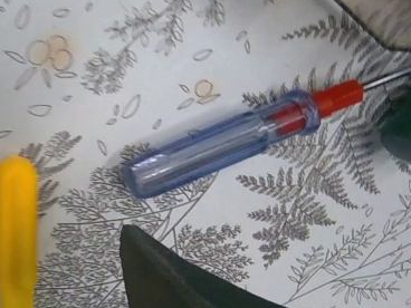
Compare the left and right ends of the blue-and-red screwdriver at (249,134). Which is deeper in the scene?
right

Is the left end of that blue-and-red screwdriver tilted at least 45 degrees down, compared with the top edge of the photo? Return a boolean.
false

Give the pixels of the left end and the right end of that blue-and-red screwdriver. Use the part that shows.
(126,186) and (409,66)

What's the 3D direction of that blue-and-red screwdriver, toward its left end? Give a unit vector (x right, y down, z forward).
(-0.86, 0.38, -0.34)

